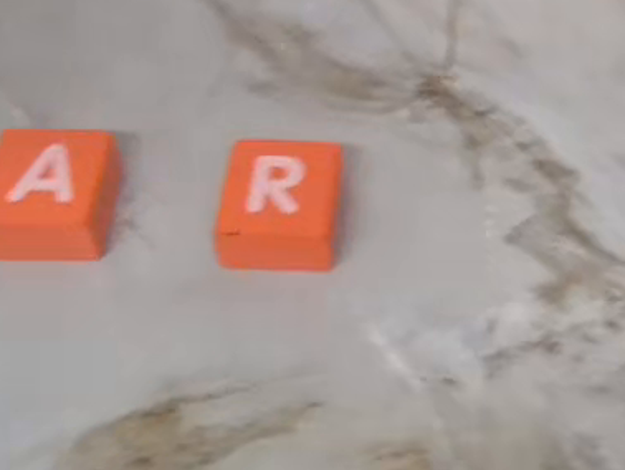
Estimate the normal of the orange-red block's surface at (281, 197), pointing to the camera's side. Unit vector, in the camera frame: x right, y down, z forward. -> (-0.12, -0.58, -0.81)
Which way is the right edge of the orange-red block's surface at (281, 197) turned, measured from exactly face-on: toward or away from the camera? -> Toward
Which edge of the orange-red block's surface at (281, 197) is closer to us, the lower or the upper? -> Lower
